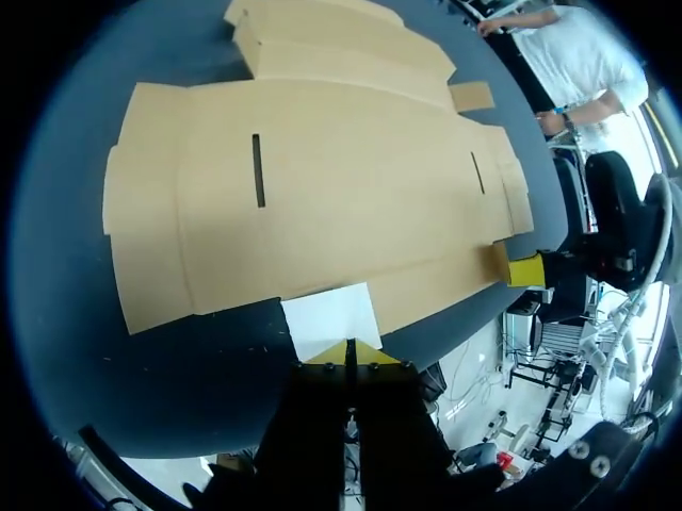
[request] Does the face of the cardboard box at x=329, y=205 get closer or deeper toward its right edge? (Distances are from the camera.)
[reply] Deeper
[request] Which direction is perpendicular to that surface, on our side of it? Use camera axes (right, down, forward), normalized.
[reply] (0.35, -0.07, -0.93)
